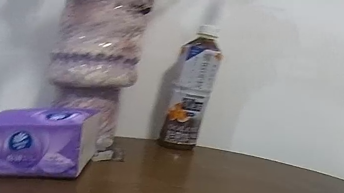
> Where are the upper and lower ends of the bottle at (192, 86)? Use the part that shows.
(210, 25) and (176, 148)
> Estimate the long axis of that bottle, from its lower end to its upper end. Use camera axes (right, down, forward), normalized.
x=0.19, y=-0.98, z=-0.09
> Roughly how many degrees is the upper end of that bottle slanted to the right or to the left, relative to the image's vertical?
15 degrees to the right
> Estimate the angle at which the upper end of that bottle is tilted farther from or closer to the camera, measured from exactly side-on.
3 degrees closer to the camera
